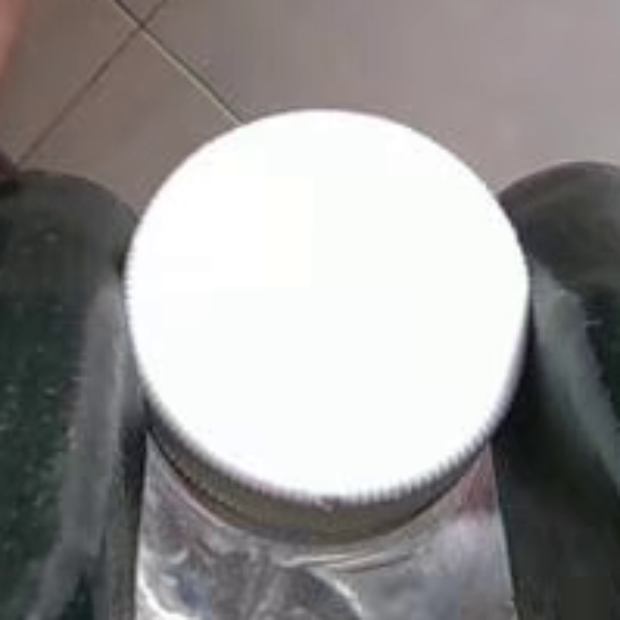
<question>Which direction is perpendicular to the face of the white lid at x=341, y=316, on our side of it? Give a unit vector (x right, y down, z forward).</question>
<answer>[0.03, -0.37, -0.93]</answer>
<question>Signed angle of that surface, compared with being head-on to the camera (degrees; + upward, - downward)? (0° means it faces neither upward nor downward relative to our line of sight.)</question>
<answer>22</answer>
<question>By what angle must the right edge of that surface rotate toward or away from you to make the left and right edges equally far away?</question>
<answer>Turn it 3° toward me</answer>
